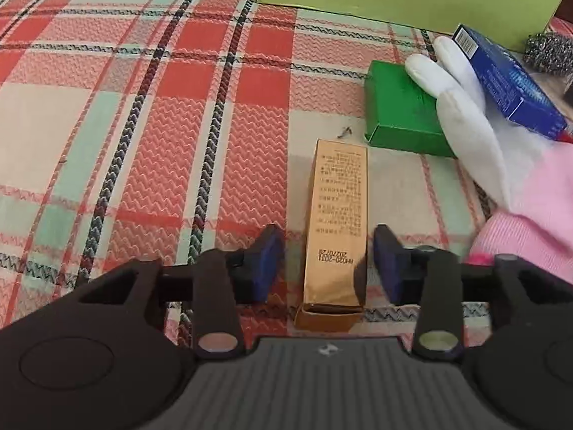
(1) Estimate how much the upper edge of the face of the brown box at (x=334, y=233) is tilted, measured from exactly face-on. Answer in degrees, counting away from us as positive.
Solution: 26
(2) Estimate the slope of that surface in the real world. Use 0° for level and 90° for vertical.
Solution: 6°
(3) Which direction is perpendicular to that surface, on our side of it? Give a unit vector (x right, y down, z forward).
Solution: (0.00, -0.48, -0.88)
